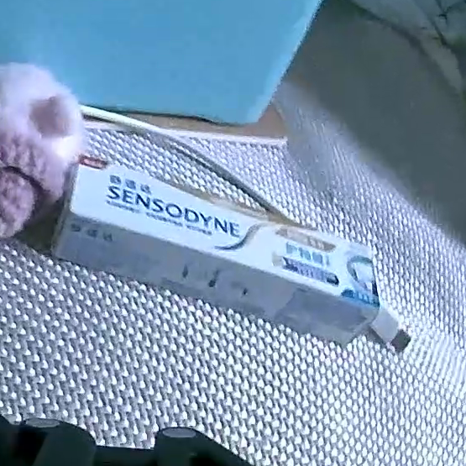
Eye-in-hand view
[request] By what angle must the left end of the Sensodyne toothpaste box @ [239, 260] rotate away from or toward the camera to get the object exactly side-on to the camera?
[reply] turn it away from the camera by 21 degrees
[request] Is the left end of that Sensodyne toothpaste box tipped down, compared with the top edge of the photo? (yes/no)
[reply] no
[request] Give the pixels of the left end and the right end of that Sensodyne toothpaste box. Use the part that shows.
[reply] [60, 203] and [410, 321]
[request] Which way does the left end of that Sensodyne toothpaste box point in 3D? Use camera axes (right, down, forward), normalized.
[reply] (-0.91, -0.28, -0.31)
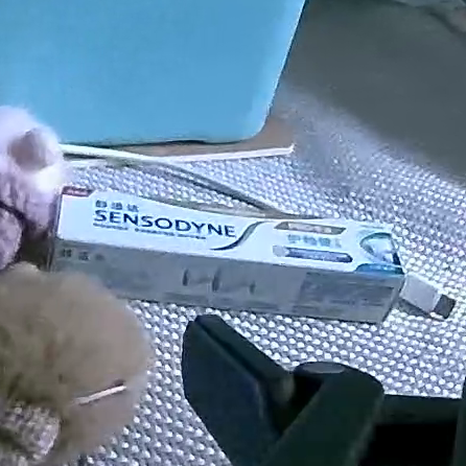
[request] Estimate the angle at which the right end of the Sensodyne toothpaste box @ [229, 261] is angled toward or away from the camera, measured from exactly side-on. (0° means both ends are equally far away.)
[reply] away from the camera by 13 degrees
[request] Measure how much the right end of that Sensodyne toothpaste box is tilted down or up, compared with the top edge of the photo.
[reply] down by 8 degrees
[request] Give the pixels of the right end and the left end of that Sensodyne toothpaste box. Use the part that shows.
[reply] [403, 285] and [53, 233]
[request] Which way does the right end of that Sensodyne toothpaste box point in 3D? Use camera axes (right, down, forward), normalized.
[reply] (0.97, 0.15, 0.21)
